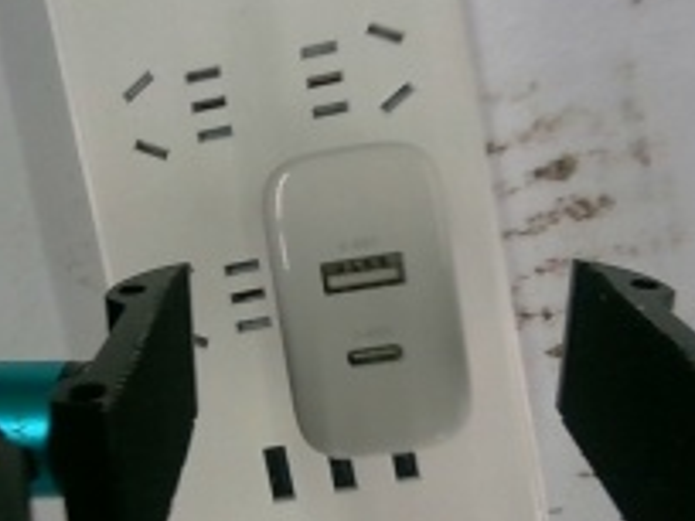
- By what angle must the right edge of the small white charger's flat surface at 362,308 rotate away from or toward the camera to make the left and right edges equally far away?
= turn it toward the camera by 1°
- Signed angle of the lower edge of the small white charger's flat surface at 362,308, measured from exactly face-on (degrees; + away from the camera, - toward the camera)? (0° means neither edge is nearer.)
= 7
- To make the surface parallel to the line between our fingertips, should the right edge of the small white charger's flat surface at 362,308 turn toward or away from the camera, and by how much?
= turn it away from the camera by 4°
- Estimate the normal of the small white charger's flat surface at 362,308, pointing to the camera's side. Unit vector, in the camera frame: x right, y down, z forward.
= x=0.00, y=0.06, z=-1.00
